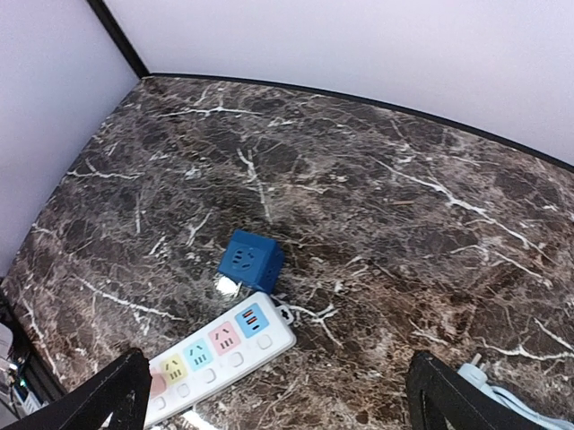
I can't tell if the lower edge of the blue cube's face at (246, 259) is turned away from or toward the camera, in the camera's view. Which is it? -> toward
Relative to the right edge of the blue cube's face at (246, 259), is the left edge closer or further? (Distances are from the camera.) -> further
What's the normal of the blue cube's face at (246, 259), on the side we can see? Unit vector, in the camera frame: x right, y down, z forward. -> x=-0.19, y=-0.47, z=-0.86
